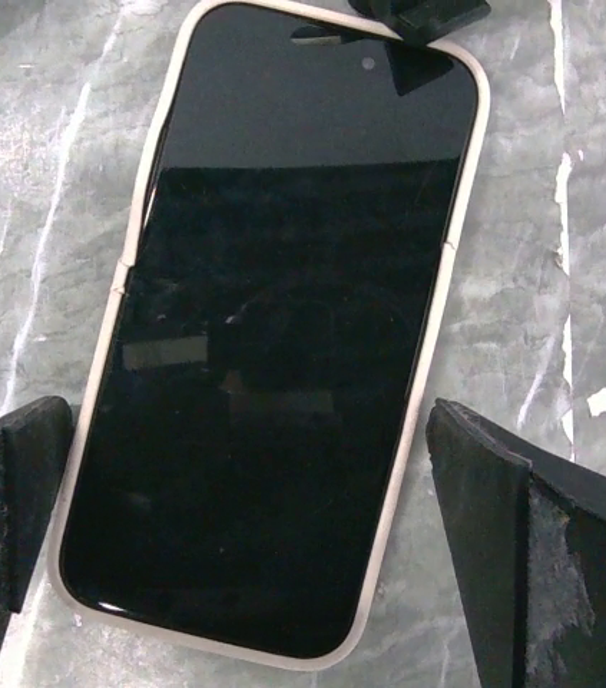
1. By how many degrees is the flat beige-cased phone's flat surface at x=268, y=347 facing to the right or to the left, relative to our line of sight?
0 degrees
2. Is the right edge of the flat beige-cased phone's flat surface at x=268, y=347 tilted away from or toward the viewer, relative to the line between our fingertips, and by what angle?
0 degrees
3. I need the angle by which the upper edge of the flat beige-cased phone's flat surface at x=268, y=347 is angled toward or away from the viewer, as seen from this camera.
0 degrees
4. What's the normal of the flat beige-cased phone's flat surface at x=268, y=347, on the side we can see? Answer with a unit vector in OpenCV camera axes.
[0.05, 0.00, -1.00]
